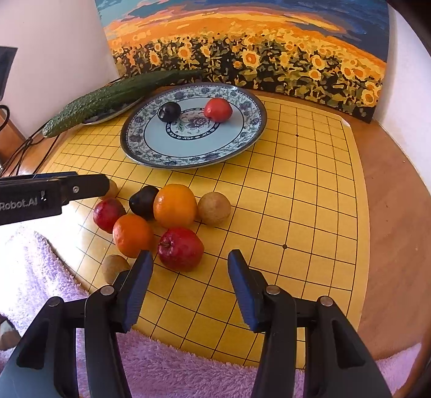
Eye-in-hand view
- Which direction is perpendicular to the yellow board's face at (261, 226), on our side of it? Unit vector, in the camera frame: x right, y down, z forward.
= [-0.08, -0.51, -0.85]
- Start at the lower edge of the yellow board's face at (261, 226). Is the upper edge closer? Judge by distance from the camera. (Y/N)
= N
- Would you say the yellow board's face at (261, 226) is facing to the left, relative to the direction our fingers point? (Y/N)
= Y
